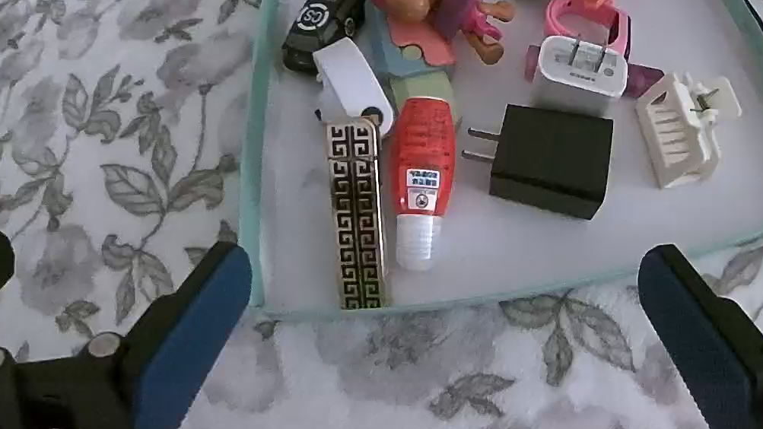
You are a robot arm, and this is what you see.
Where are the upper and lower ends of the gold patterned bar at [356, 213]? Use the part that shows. [349, 118] and [367, 308]
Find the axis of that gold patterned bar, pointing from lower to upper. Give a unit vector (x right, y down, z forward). x=-0.08, y=-0.97, z=-0.21
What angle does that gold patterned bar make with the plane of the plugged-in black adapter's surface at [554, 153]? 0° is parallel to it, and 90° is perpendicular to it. 31 degrees
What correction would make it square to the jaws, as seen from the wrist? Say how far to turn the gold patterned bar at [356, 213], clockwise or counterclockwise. turn it 4 degrees clockwise
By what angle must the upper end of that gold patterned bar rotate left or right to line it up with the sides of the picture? turn it 5 degrees right
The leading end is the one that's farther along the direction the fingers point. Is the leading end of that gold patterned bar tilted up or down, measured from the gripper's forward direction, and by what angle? 75 degrees up
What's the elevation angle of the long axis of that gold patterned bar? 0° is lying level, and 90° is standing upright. 31 degrees
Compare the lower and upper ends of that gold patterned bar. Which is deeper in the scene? the lower end
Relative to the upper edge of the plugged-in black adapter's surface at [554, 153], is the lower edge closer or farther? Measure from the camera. closer
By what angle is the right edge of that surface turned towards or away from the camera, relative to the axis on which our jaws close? 7 degrees towards the camera
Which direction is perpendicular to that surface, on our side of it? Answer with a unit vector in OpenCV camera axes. x=-0.24, y=-0.31, z=-0.92
